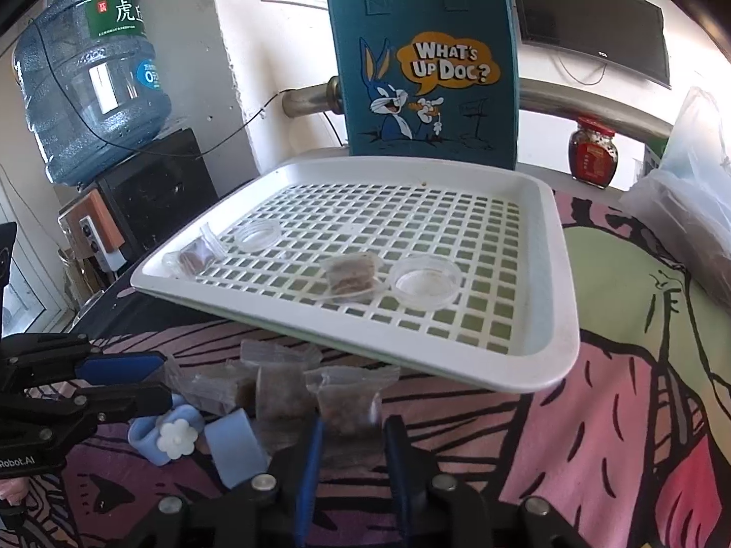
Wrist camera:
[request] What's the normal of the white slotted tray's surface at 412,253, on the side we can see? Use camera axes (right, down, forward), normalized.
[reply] [-0.12, -0.81, -0.58]
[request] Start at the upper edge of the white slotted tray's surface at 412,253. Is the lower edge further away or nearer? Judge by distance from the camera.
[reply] Nearer
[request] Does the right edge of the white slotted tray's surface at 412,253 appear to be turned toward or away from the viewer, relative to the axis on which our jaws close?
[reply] Toward
